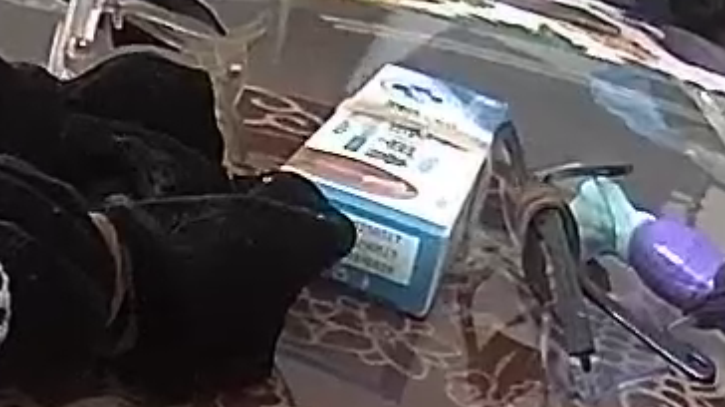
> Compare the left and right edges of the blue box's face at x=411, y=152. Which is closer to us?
The left edge
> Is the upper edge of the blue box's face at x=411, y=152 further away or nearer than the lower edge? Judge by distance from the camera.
Further away
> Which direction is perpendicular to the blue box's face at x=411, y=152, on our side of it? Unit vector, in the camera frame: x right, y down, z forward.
(0.23, -0.91, -0.35)
